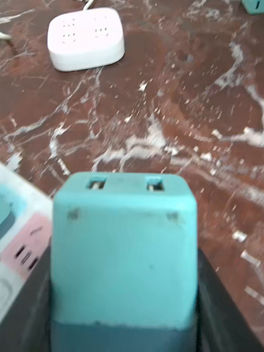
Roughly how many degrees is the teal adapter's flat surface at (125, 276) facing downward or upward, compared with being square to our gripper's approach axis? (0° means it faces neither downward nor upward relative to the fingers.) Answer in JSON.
{"direction": "up", "degrees": 29}
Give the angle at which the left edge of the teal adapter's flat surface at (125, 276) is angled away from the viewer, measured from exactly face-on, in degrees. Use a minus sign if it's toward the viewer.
4
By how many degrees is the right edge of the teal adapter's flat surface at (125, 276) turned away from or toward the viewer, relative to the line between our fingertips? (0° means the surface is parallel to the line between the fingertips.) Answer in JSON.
{"direction": "toward", "degrees": 3}
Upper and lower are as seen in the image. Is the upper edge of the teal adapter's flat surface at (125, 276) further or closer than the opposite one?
Closer.
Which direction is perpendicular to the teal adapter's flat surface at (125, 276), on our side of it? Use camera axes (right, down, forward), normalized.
x=-0.04, y=0.19, z=-0.98
